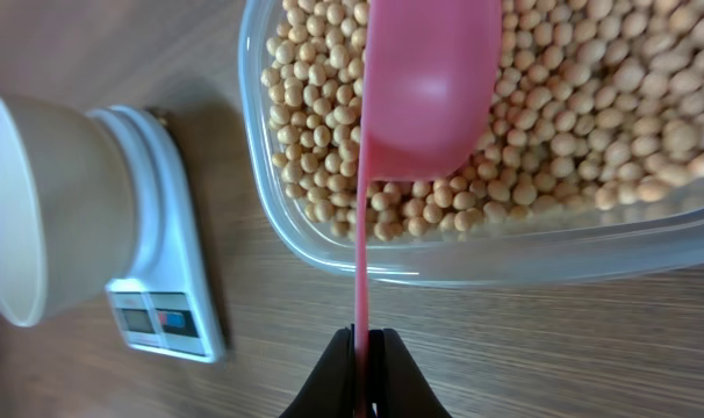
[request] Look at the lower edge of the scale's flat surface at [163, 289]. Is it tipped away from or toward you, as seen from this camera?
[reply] Away.
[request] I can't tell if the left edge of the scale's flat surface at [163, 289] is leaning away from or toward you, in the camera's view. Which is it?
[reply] Away.
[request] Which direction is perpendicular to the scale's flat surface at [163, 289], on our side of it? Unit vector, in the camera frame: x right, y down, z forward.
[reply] (-0.56, 0.24, -0.79)
